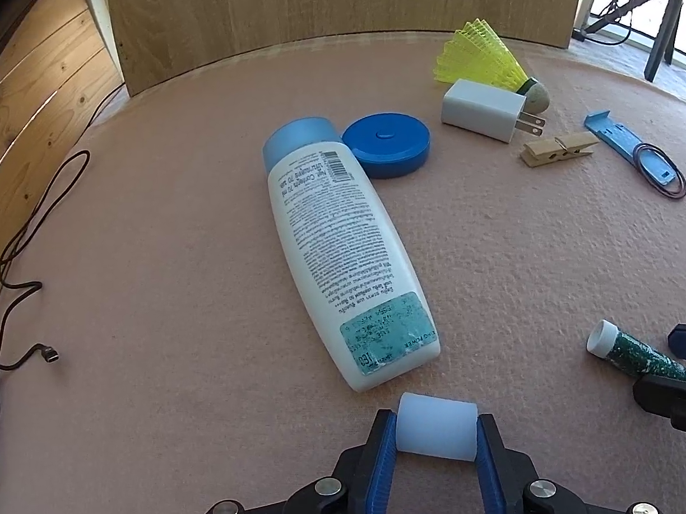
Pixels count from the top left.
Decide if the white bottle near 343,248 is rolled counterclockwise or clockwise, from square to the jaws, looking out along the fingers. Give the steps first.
Ends: upper 297,119; lower 396,376
Axis, lower to upper (right, down, forward): (-0.32, -0.81, 0.49)
Fingers: (0.25, -0.06, 0.97)
Result: counterclockwise
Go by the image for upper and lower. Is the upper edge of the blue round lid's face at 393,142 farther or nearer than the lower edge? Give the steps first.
Normal (right, down, forward): (-0.15, -0.52, -0.84)
Result: farther
